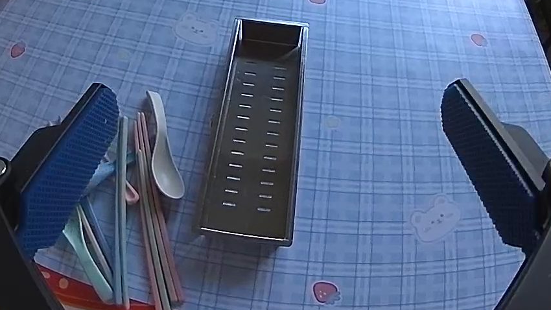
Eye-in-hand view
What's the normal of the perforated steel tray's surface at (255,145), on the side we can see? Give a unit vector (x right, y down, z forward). x=0.06, y=-0.35, z=-0.93
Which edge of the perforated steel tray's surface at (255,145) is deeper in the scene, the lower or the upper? upper
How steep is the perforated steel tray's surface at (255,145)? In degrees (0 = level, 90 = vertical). 1 deg
